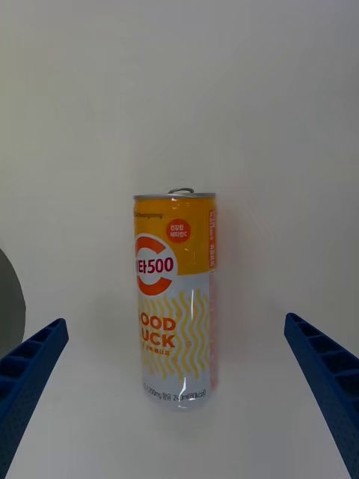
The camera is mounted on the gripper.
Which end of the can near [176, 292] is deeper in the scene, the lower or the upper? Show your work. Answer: Ends: lower [182, 408]; upper [171, 189]
Axis, upper to lower (right, down, forward): [0.04, 0.99, 0.13]
Result: The lower end.
